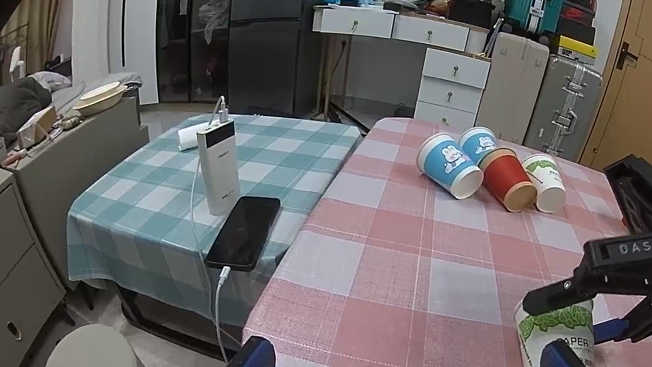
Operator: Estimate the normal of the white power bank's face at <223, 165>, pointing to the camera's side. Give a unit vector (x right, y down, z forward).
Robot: [0.86, 0.25, -0.45]
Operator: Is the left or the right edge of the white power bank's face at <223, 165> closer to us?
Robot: The left edge
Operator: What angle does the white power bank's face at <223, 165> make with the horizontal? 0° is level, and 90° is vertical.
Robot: 88°
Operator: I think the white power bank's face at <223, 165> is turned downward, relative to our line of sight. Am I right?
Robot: Yes
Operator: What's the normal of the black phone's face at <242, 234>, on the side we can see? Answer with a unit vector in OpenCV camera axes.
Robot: [0.04, -0.86, -0.50]
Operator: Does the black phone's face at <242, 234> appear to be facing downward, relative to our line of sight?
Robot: No
